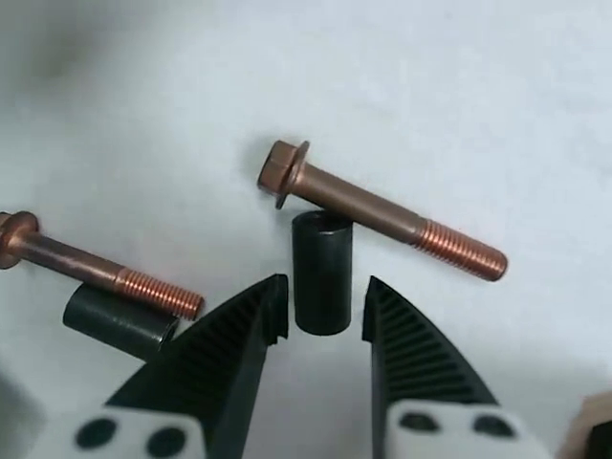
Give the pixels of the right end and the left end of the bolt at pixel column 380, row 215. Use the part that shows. column 506, row 270 and column 263, row 163
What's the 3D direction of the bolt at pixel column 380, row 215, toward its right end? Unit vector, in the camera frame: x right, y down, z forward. (0.91, 0.39, 0.10)
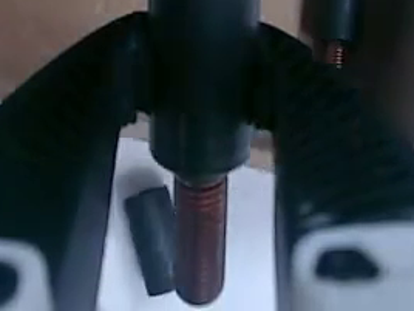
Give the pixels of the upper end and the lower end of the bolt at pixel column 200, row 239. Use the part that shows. column 201, row 177 and column 200, row 305
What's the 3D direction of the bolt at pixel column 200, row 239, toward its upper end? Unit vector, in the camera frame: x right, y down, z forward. (0.01, -0.80, -0.60)
